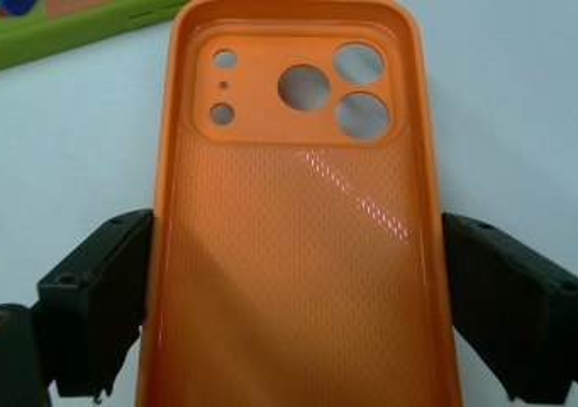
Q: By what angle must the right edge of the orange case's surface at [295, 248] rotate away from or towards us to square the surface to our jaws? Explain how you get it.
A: Normal (right, down, forward): (0.07, -0.30, -0.95)
Line between the fingertips: (1.00, 0.01, 0.09)
Result: Turn it away from us by 1°
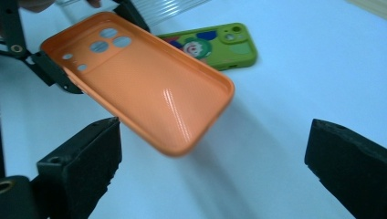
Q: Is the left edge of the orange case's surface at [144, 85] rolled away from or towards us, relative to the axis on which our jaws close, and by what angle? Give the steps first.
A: Normal (right, down, forward): (0.01, -0.49, -0.87)
Line between the fingertips: (1.00, 0.01, 0.01)
Result: 0°
